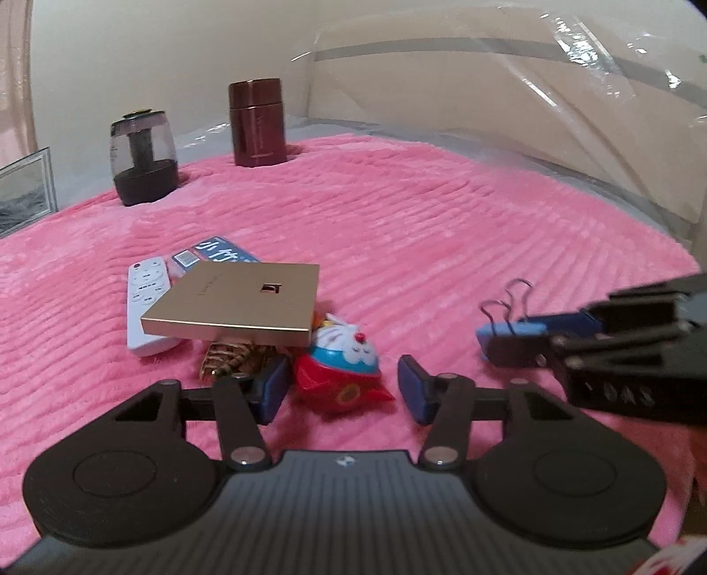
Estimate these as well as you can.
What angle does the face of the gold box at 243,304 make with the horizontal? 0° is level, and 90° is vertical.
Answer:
9°
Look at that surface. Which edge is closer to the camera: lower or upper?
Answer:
lower
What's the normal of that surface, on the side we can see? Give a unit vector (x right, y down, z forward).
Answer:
[0.07, -0.89, -0.46]
